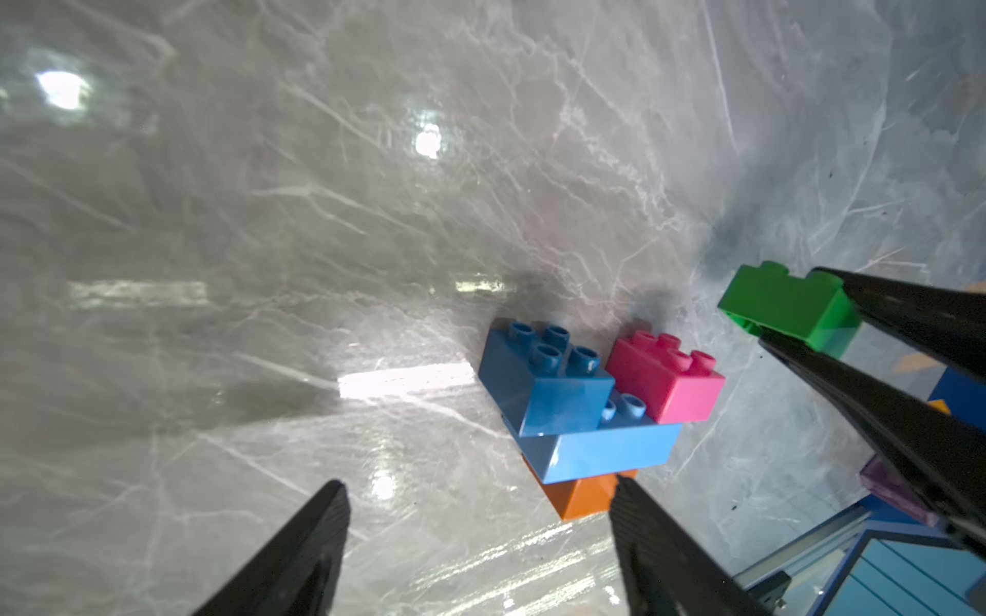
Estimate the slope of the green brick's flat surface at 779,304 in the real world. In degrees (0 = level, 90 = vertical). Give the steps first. Normal (right, down, forward): x=-0.77, y=-0.33, z=-0.55
Up: x=0.42, y=0.37, z=-0.83
Result: 89 deg.
